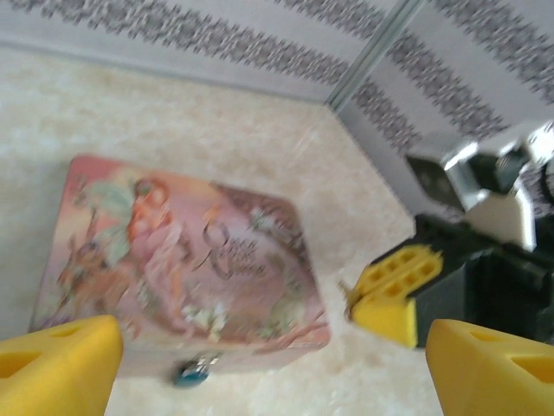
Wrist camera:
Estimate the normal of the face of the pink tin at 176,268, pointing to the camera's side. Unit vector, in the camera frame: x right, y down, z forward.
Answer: [0.50, -0.60, -0.63]
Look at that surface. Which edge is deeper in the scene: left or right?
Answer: The right edge.
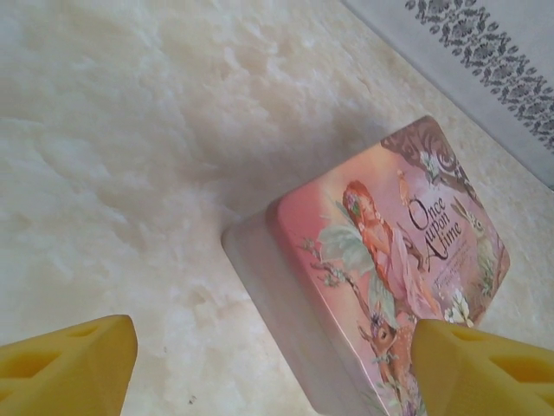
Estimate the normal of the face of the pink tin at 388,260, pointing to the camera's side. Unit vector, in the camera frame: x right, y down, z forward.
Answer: [0.56, -0.28, -0.78]
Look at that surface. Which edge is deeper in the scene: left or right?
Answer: The right edge.
